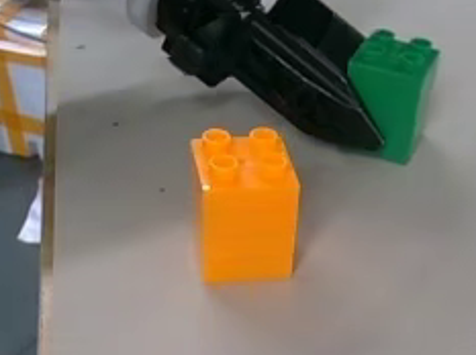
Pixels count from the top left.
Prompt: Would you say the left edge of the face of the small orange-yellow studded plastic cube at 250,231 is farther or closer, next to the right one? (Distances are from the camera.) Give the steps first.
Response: Normal (right, down, forward): (0.10, 0.49, -0.87)
Result: closer

